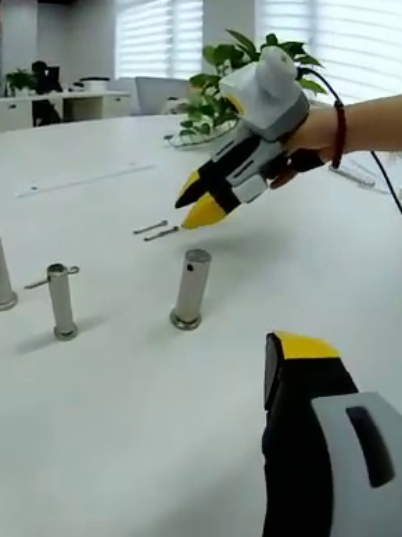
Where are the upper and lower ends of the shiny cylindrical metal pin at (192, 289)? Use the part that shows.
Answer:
(200, 249) and (182, 329)
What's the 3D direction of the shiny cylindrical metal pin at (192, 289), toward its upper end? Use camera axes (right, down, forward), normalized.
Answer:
[0.16, -0.80, -0.58]
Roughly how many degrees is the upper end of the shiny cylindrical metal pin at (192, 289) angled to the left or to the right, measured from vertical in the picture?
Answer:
12° right
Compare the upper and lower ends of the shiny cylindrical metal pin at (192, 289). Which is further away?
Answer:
Lower
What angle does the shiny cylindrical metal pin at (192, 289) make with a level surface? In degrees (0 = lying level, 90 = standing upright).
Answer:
89°
